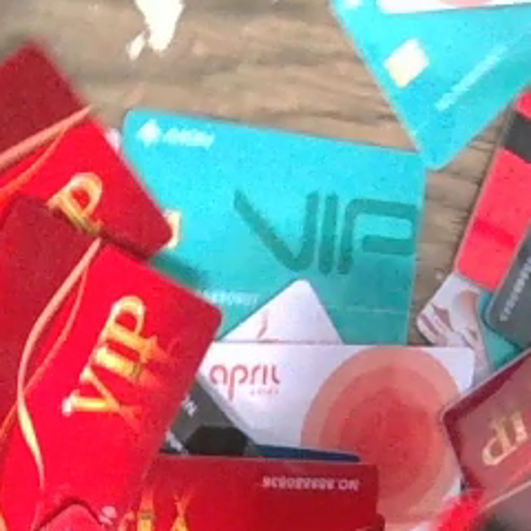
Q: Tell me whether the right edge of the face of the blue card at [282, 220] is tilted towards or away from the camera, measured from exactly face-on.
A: away
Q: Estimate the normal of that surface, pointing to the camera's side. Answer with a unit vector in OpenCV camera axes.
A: [0.48, 0.01, -0.87]
